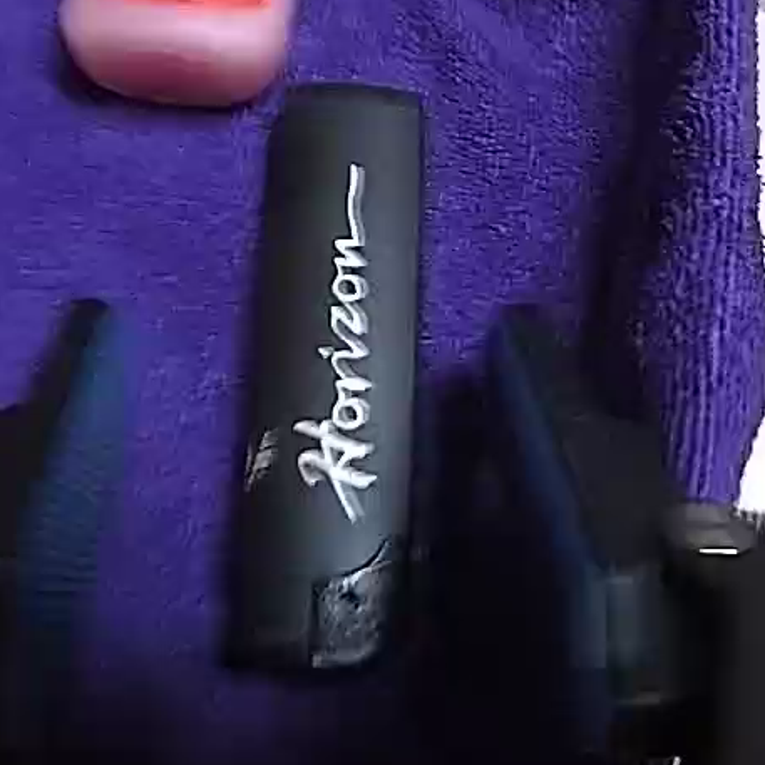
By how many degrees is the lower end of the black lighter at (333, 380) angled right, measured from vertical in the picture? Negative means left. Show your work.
Ends: lower (308, 672); upper (355, 85)
Result: -5
